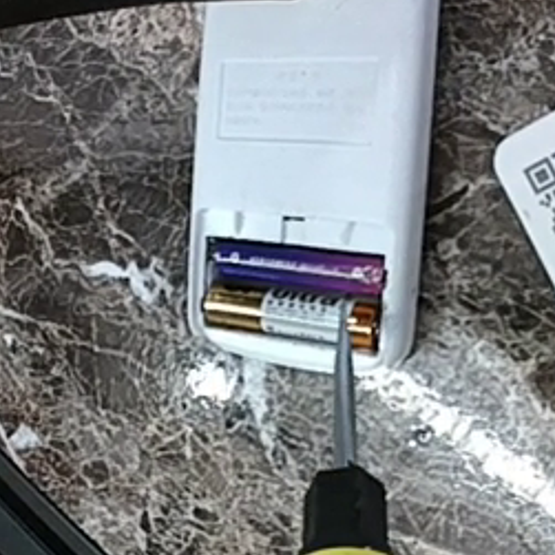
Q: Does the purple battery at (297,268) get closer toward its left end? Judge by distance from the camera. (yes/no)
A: No
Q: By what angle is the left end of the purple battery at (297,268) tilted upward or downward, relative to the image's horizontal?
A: 7° up
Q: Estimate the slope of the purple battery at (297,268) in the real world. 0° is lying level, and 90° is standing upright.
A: 1°
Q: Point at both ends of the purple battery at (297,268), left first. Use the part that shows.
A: (209,257) and (385,279)
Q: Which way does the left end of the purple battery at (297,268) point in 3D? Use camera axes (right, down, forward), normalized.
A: (-0.89, -0.12, 0.44)
